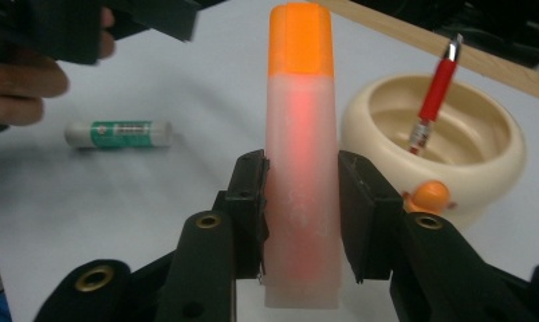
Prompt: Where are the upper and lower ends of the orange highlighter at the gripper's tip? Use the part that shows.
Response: (299, 2) and (302, 308)

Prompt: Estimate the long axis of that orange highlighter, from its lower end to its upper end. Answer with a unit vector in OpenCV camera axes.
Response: x=0.01, y=-0.98, z=0.19

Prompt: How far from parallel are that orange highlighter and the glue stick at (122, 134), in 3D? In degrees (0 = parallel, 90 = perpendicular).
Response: 89°

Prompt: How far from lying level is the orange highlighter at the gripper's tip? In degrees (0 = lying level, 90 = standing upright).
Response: 29°

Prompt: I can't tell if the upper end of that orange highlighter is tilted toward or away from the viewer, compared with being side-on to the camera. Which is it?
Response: away from the viewer

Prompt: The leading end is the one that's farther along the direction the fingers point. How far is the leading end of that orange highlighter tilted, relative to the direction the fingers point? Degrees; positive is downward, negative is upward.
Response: -61

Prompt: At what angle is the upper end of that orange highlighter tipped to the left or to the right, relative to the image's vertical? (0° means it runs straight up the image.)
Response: 1° to the left

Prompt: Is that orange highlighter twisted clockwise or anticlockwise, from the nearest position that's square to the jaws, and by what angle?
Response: 0°

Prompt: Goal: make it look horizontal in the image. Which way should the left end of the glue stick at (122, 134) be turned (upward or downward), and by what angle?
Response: turn it 1° upward

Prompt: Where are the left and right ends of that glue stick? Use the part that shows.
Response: (65, 135) and (172, 134)

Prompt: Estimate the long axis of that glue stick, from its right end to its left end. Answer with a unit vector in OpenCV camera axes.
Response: x=-1.00, y=0.01, z=0.01

